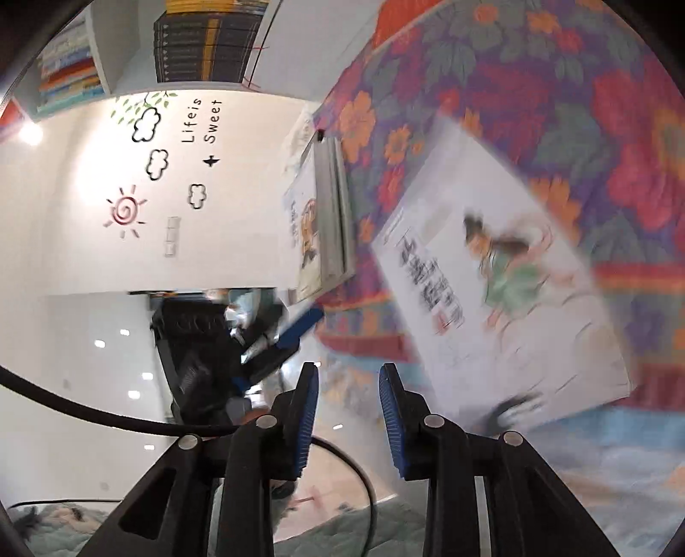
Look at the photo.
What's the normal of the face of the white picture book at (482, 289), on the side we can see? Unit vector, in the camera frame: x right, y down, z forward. x=-0.89, y=-0.01, z=-0.45
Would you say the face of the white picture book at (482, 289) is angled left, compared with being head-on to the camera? Yes
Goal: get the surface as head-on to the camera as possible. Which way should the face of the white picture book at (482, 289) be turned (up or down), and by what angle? 0°
